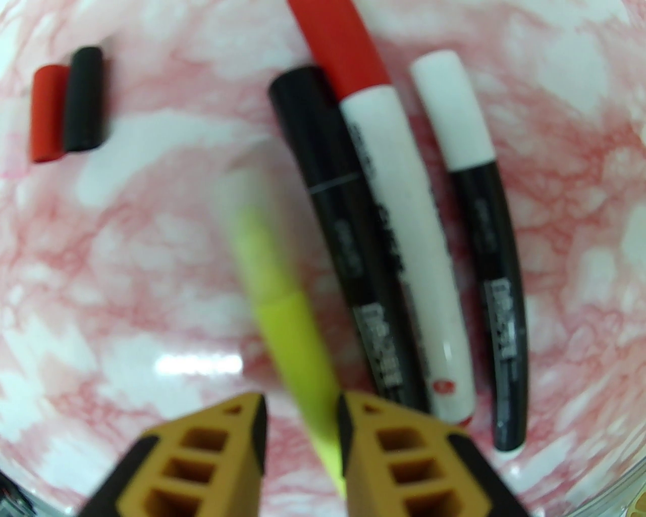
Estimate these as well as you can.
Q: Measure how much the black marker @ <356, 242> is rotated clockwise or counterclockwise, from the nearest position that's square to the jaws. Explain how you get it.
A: Ends: upper <292, 70>; lower <409, 417>
Axis, lower to upper (right, down, forward): x=-0.33, y=-0.93, z=-0.15
Fingers: x=-0.05, y=-0.50, z=0.87
Result: CCW by 21°
